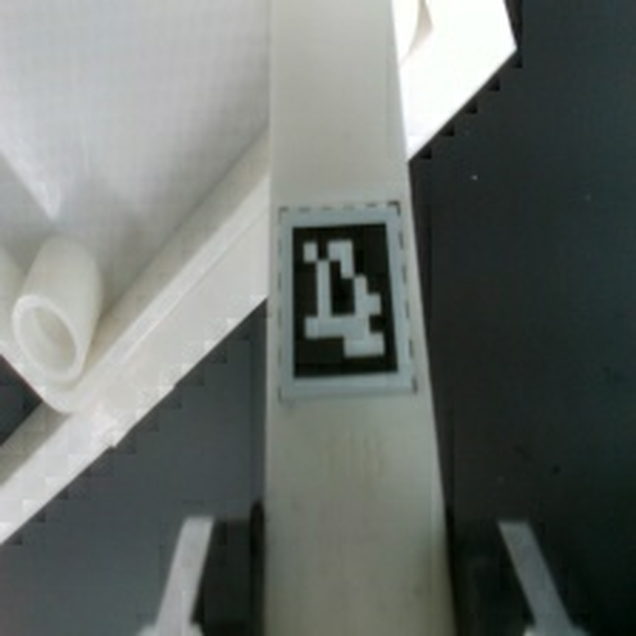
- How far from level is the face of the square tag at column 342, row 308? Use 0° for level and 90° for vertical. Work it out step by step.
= Normal (right, down, forward): (-0.03, -0.42, -0.91)
Up: (-0.04, 0.70, -0.71)
Result: 69°
